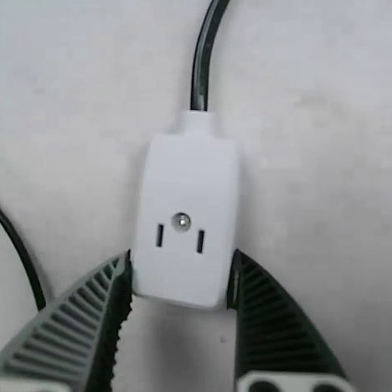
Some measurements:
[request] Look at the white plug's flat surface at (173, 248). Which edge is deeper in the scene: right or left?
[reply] the left edge
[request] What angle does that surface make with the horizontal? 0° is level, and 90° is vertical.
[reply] 12 degrees
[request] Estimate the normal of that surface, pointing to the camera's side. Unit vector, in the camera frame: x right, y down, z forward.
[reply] [-0.12, 0.02, -0.99]
